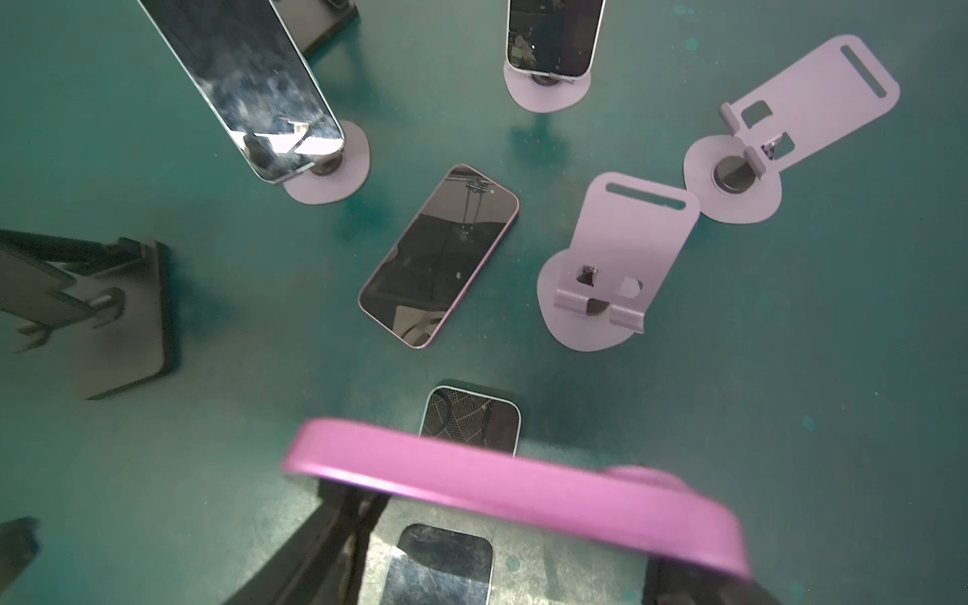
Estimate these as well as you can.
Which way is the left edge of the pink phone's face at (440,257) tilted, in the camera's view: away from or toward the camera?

Away.

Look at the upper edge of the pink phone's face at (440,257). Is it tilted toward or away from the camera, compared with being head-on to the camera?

Away.

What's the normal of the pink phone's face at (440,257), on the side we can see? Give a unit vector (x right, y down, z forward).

[-0.10, -0.23, -0.97]

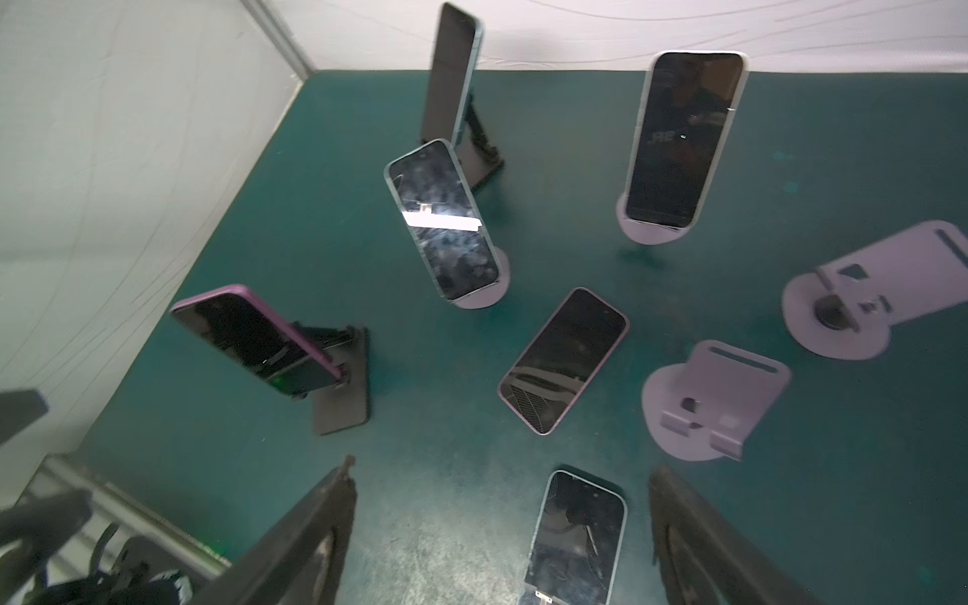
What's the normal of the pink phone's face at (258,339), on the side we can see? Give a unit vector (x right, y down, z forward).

[0.11, 0.73, -0.67]

